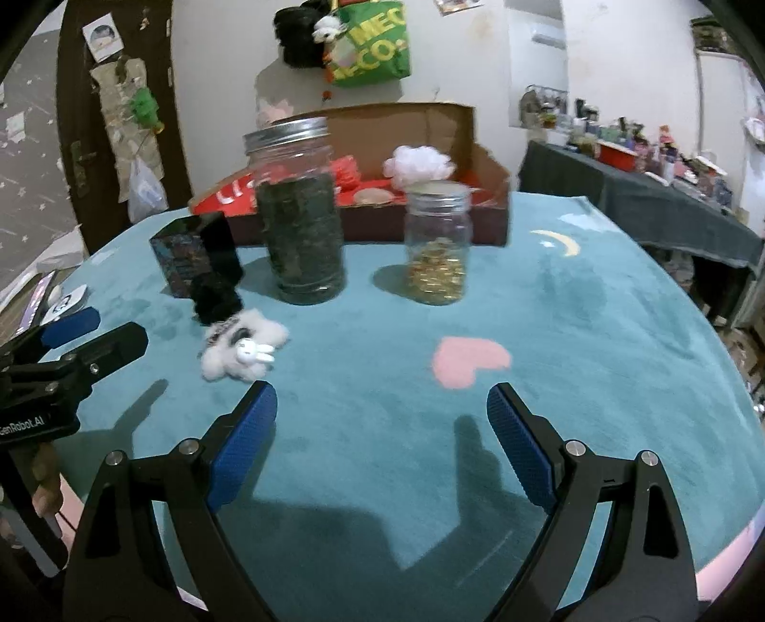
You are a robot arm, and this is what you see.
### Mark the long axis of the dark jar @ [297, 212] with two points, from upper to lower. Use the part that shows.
[282, 121] and [317, 303]

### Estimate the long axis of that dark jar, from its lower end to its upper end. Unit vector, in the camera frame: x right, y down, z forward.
x=-0.07, y=-0.79, z=-0.61

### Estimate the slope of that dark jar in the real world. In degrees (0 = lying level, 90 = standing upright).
89°

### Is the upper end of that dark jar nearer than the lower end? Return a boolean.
True

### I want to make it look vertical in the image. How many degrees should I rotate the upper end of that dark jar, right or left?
Turn it right by 11°

